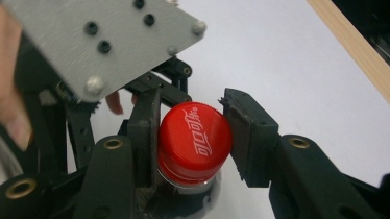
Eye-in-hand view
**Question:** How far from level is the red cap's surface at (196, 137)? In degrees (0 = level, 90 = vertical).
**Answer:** 5 deg

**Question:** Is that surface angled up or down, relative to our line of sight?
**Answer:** up

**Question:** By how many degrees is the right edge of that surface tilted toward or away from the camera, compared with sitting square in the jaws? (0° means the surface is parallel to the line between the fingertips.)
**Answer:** away from the camera by 10 deg

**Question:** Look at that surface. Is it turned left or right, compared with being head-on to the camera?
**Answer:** right

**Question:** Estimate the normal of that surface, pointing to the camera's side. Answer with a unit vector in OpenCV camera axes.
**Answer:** x=0.26, y=-0.49, z=-0.84

